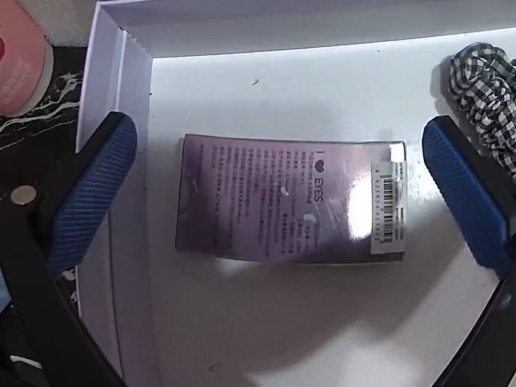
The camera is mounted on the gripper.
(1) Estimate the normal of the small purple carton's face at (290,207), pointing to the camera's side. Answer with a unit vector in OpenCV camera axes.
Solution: (-0.12, 0.04, -0.99)
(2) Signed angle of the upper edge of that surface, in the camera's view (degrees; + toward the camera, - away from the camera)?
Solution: 5
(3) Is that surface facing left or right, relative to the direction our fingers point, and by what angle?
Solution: left by 7°
